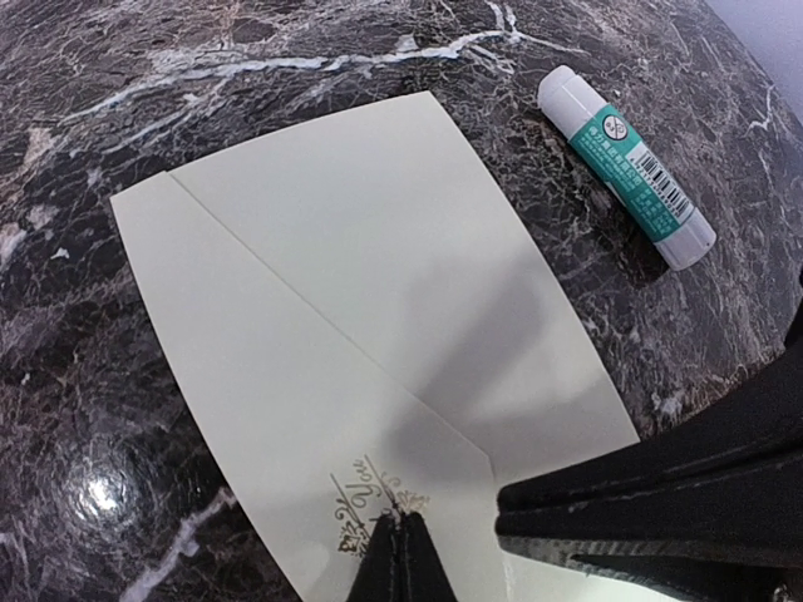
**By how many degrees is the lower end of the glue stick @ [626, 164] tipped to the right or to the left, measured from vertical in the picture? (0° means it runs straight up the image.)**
right by 40 degrees

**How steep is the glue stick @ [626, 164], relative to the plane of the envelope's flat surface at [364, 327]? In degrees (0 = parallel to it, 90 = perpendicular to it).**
0 degrees

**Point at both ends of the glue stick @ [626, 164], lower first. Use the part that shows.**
[698, 260] and [544, 77]

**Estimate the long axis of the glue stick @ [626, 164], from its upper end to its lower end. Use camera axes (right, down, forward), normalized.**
(0.65, 0.76, -0.05)

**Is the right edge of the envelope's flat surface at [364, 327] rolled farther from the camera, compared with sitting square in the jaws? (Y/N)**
Y

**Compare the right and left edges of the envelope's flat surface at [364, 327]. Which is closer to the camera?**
left

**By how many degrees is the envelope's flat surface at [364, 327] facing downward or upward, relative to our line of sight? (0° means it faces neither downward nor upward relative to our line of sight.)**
up by 13 degrees

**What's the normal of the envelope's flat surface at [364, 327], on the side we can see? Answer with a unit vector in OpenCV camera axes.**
(0.26, -0.29, -0.92)

